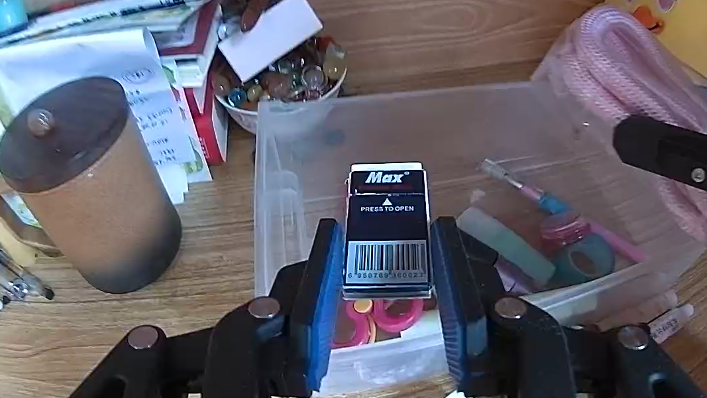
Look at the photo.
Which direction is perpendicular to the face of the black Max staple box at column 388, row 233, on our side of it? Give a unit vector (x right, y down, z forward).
(-0.09, -0.59, -0.80)
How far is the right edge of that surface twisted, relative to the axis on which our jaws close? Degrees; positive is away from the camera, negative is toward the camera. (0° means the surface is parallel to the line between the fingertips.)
-2
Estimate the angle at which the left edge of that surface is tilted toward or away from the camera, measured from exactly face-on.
2° away
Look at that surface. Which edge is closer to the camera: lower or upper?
Lower
